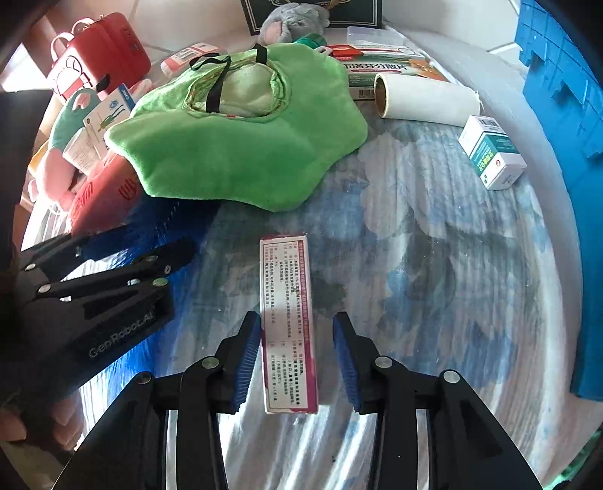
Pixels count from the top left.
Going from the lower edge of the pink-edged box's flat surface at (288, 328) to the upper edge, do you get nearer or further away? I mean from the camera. Further away.
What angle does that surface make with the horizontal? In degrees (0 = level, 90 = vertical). 8 degrees.
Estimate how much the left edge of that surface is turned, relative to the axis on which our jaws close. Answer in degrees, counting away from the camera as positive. 10
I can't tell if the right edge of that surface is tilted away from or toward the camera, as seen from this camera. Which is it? Toward the camera.
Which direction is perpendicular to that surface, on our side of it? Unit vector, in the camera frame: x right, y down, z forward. [-0.15, -0.49, -0.86]
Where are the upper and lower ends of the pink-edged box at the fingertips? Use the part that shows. (284, 234) and (290, 415)
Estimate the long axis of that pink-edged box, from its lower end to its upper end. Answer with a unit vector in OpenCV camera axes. [-0.05, -0.86, 0.51]
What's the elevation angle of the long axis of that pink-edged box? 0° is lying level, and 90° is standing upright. 9 degrees.
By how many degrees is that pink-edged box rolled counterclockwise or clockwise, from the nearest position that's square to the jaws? Counterclockwise by 3 degrees.
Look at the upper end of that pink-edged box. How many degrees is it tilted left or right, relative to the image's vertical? Left by 2 degrees.
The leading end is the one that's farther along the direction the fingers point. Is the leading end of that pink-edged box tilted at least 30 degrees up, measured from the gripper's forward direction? Yep.
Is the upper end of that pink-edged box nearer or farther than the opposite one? Farther.
